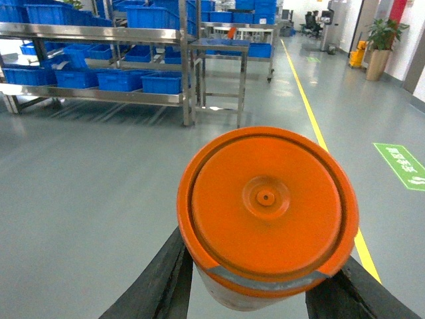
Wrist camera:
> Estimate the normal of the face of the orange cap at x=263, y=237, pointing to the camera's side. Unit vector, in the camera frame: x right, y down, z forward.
(-0.07, -0.30, -0.95)
